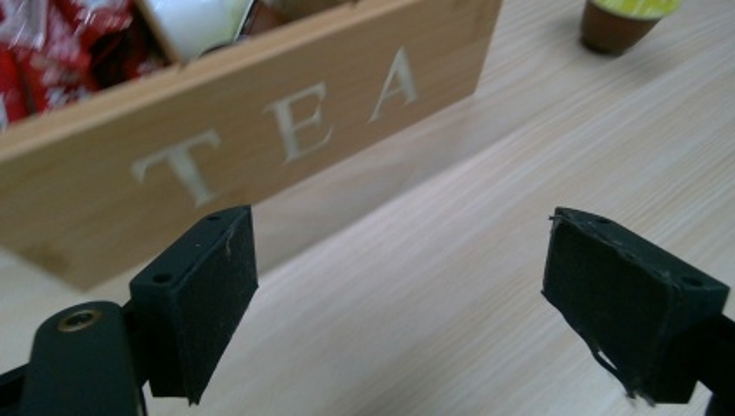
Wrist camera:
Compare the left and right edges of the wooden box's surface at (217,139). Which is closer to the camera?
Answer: The left edge.
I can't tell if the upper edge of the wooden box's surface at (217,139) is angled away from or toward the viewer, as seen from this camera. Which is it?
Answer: Toward the viewer.
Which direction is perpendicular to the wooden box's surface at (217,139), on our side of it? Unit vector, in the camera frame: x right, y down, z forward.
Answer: (0.57, 0.69, -0.45)
